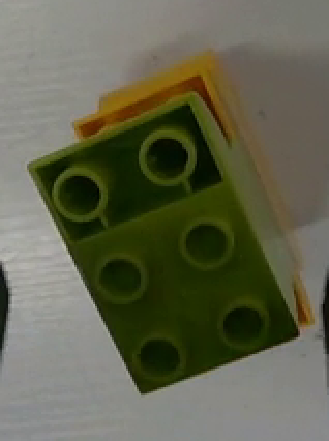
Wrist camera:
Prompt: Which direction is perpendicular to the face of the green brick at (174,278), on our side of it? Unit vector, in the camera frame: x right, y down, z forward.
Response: (-0.06, 0.24, -0.97)

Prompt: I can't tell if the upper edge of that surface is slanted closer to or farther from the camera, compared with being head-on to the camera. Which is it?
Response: Closer.

